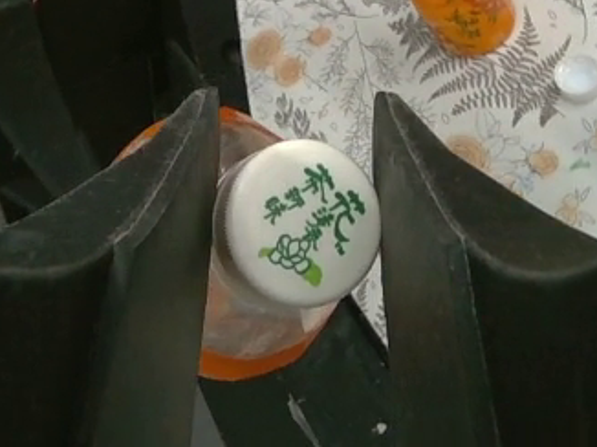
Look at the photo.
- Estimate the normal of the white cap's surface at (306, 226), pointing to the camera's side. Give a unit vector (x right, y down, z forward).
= (0.29, -0.06, -0.96)
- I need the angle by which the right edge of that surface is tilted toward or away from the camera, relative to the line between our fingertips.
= 18 degrees away from the camera
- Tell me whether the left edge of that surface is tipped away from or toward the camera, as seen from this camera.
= toward the camera
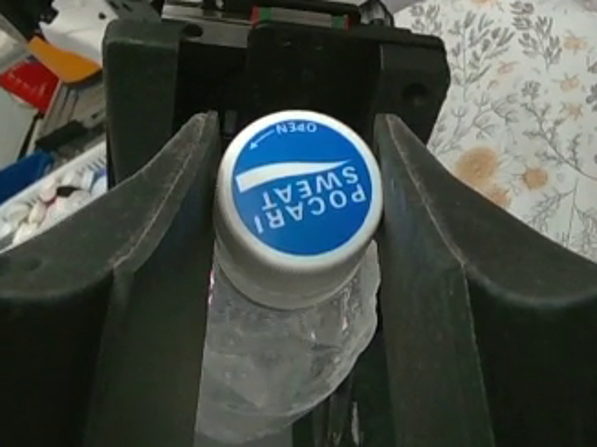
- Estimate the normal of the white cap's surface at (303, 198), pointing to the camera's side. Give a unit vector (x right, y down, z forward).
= (0.11, -0.38, -0.92)
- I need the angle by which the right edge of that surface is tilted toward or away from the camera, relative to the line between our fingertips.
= 7 degrees away from the camera
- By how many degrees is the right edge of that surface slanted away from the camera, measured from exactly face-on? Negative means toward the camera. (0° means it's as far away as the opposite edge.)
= 7
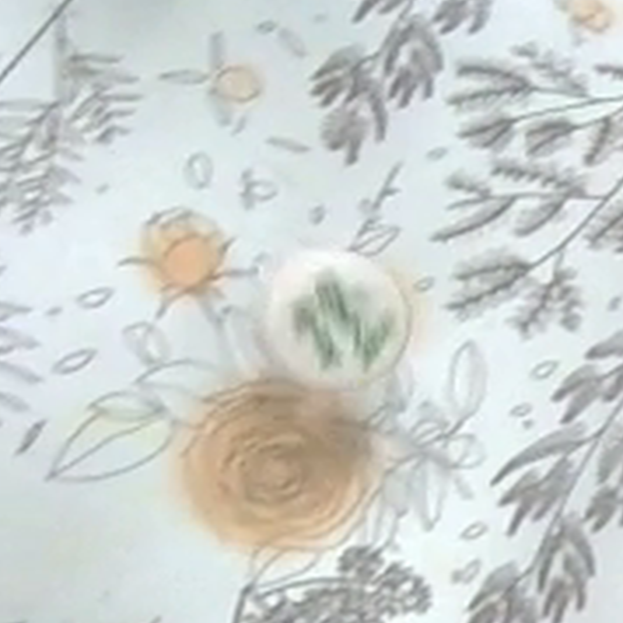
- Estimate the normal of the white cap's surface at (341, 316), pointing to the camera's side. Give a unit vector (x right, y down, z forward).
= (0.18, -0.32, -0.93)
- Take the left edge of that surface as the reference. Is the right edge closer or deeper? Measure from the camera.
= deeper
